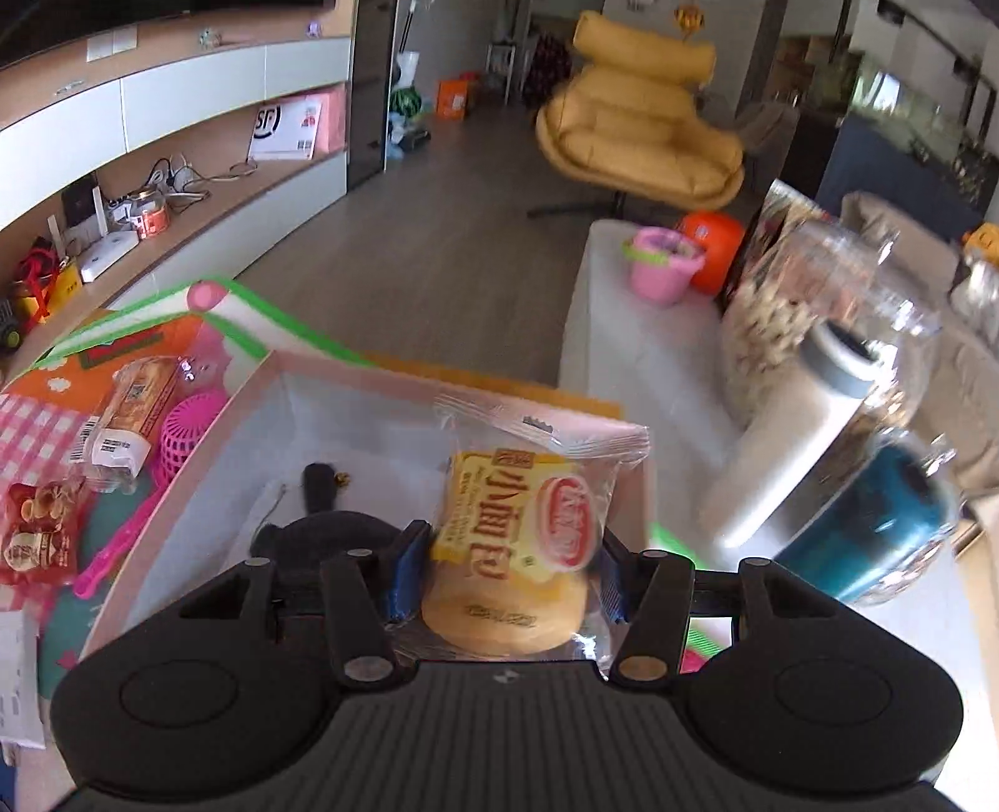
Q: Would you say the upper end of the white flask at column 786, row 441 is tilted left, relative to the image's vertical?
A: No
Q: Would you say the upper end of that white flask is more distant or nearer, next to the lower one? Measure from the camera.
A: Nearer
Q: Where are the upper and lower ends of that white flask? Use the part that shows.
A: column 855, row 337 and column 706, row 539
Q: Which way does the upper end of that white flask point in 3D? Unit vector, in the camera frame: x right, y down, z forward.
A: (0.13, -0.72, -0.69)
